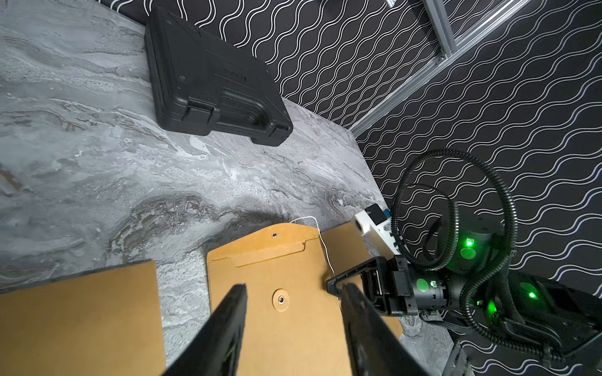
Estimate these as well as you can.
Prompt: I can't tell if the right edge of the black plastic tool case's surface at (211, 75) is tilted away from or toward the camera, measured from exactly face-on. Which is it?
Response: away

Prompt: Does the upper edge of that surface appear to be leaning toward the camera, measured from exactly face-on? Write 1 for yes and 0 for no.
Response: 0

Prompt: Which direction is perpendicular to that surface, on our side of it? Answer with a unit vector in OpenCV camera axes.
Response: (0.67, -0.46, -0.59)

